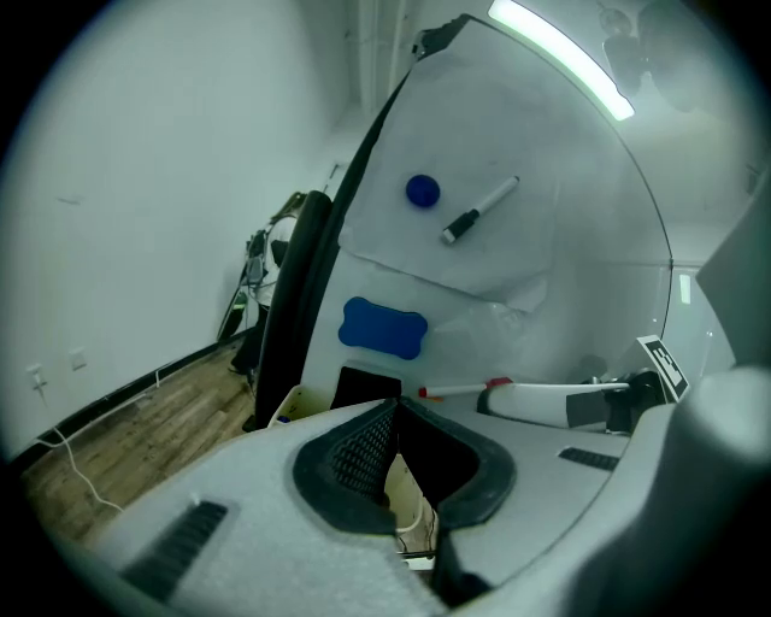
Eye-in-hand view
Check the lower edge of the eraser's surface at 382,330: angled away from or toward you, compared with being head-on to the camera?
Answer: Away from me
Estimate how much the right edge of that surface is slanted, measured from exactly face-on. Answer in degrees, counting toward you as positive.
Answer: -5
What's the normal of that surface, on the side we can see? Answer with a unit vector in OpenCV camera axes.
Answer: [0.10, 0.09, -0.99]
